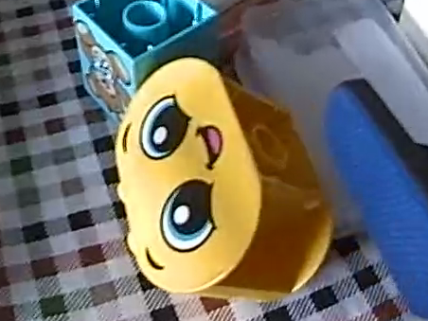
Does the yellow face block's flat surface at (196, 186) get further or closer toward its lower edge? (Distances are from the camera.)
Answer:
Closer.
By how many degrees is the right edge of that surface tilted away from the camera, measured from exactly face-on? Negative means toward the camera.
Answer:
-42
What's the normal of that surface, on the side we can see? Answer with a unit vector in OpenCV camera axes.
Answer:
(-0.63, -0.25, -0.73)
